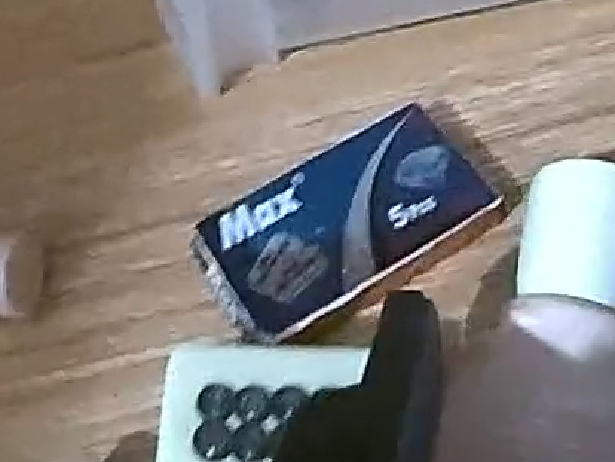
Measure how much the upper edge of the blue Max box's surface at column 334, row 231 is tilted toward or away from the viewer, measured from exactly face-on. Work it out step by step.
Normal (right, down, forward): [-0.13, -0.50, -0.86]
Result: away by 30 degrees
